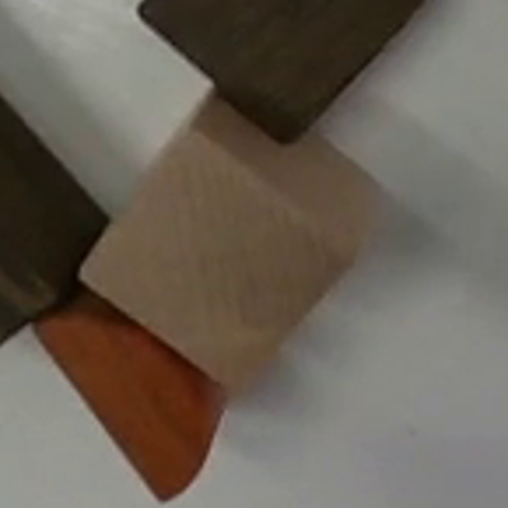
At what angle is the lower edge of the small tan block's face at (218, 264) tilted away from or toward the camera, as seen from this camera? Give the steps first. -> Normal (right, down, forward): x=-0.11, y=0.38, z=-0.92
Result: 23 degrees away
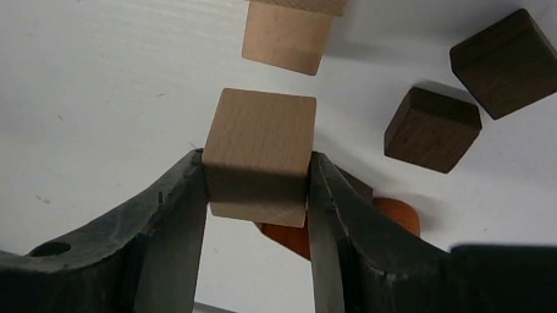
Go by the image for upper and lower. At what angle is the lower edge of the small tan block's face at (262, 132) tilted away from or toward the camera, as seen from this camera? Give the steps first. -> Normal (right, down, forward): x=0.01, y=-0.61, z=-0.80
Result: 40 degrees toward
